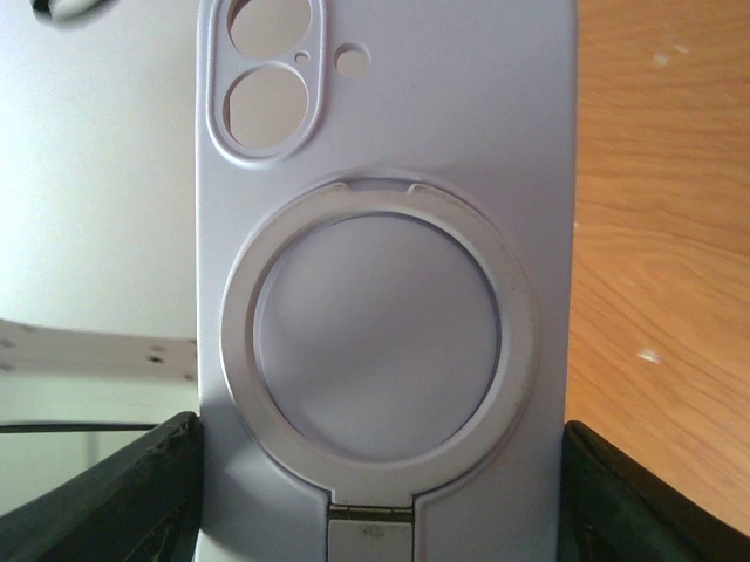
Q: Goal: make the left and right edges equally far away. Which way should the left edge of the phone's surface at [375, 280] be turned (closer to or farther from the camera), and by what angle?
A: Turn it closer to the camera by 2 degrees
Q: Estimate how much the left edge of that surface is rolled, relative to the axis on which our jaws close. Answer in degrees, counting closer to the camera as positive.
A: -1
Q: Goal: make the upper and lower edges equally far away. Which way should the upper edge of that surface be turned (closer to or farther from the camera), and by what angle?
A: 0 degrees
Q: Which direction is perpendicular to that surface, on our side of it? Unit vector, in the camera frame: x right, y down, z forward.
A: x=-0.04, y=-0.01, z=-1.00
